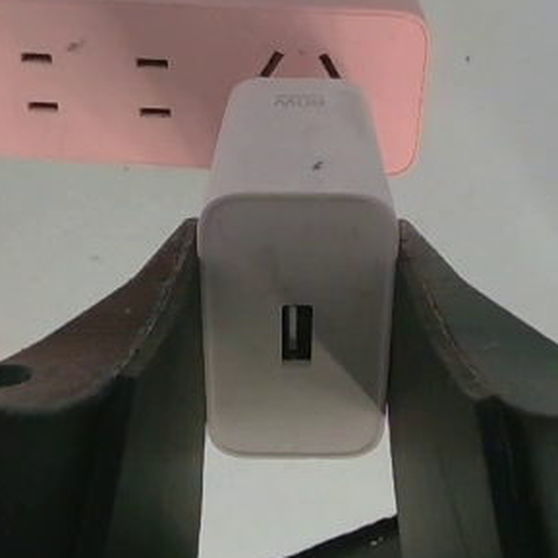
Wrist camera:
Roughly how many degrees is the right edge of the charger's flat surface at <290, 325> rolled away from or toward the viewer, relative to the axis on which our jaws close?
away from the viewer by 1°
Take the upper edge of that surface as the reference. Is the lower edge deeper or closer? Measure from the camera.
deeper
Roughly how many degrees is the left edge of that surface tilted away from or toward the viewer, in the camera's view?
away from the viewer by 1°
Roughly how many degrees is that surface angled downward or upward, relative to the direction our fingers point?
upward by 32°
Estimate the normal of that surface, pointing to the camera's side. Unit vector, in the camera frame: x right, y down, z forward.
[-0.02, 0.47, -0.88]
